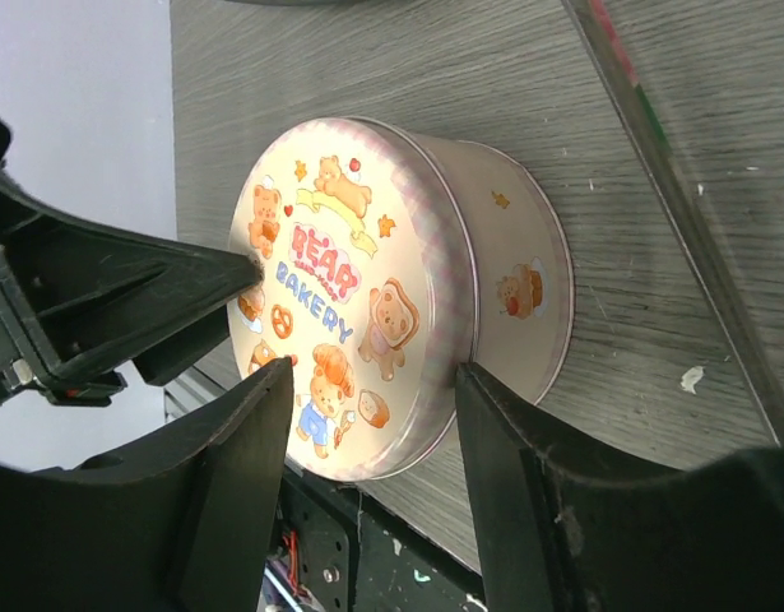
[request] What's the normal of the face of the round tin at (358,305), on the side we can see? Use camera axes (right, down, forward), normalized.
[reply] (-0.70, 0.06, -0.71)
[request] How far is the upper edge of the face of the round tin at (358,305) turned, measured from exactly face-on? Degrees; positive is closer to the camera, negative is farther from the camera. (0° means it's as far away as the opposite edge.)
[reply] 5
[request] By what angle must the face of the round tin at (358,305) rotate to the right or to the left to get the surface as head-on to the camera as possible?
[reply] Turn it 49 degrees to the right
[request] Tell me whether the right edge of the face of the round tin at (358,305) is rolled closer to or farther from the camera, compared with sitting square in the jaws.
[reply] Closer to the camera
